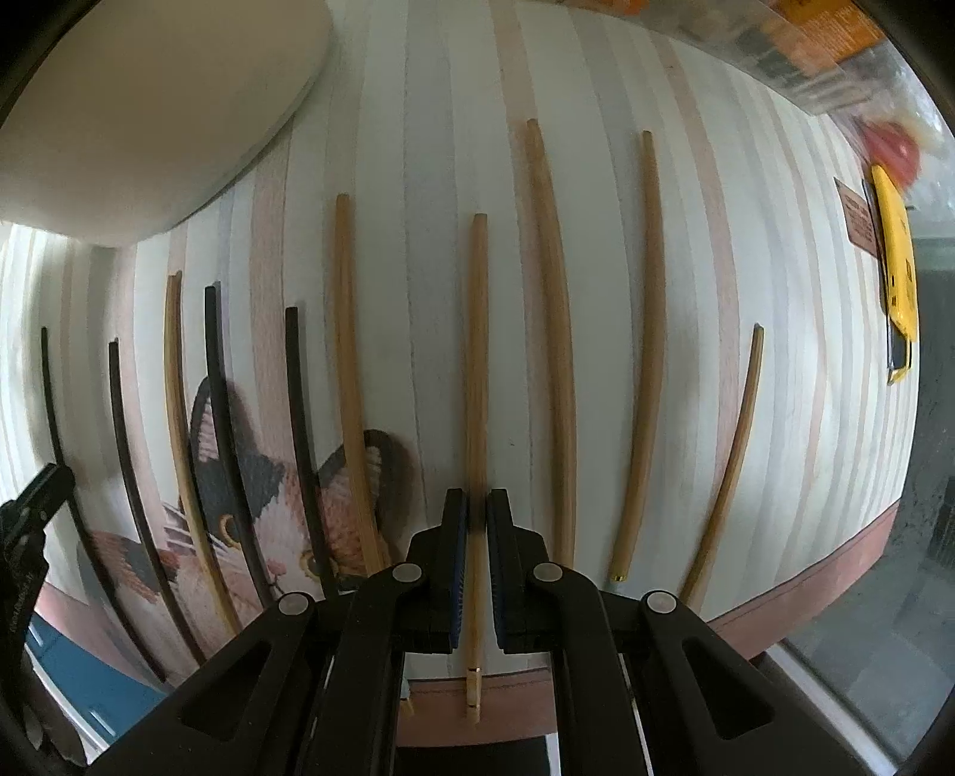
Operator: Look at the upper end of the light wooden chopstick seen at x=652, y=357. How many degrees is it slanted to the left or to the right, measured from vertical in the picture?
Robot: 4° right
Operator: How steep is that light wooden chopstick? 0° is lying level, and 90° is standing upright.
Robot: 1°
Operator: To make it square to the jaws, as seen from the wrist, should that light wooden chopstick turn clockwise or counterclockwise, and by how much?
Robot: turn it 3° CCW
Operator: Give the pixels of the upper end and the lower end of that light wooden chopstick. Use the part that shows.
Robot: x=644, y=131 and x=615, y=582
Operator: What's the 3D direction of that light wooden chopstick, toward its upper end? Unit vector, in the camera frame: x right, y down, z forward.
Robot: (0.06, -0.99, -0.08)
